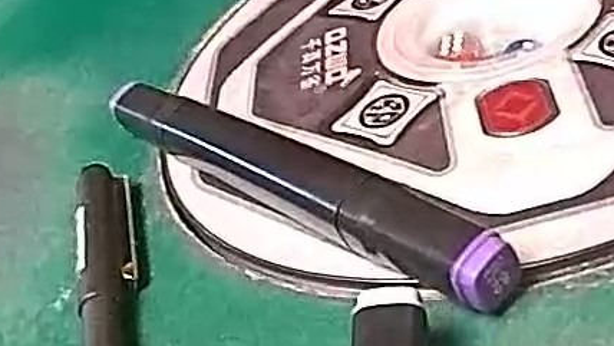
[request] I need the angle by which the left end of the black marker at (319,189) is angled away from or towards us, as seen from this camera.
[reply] Away by 51 degrees
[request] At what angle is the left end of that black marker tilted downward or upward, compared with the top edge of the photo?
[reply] Up by 25 degrees
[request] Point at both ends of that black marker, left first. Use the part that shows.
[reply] (113,96) and (522,288)
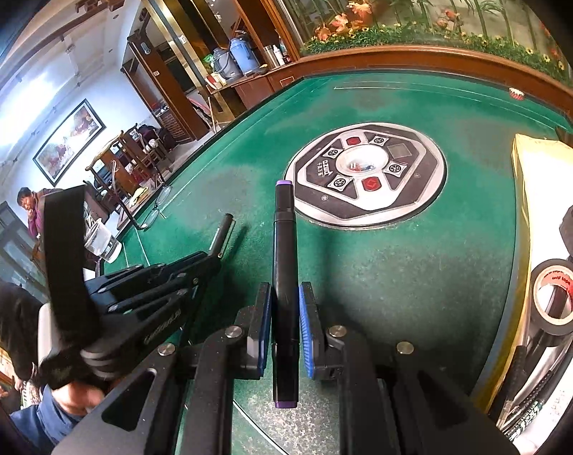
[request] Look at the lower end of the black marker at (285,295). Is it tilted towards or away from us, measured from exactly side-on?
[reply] Towards
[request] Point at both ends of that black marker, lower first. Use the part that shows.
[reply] (285,408) and (284,180)
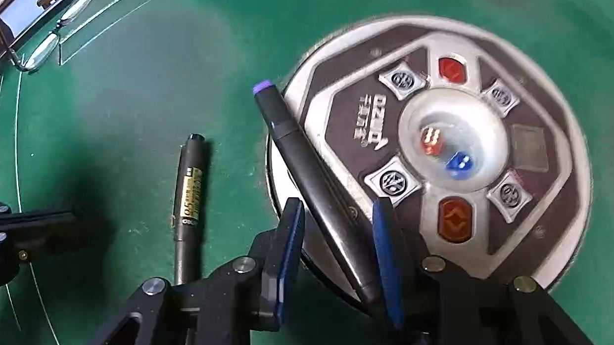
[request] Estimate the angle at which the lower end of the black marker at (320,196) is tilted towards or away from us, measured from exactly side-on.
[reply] Towards by 22 degrees
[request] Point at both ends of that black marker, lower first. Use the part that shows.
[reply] (382,307) and (262,81)
